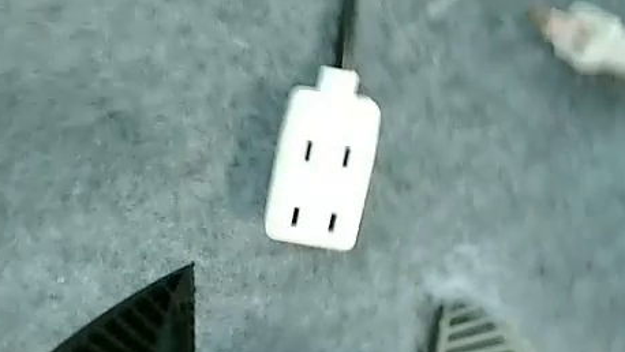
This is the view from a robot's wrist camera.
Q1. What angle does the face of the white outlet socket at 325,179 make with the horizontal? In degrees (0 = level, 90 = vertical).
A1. 4°.

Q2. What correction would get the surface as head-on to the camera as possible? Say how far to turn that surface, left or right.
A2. Turn it 2° left.

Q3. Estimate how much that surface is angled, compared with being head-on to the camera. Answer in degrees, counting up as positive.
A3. -11

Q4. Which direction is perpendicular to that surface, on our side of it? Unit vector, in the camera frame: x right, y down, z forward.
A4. [0.01, 0.18, -0.98]

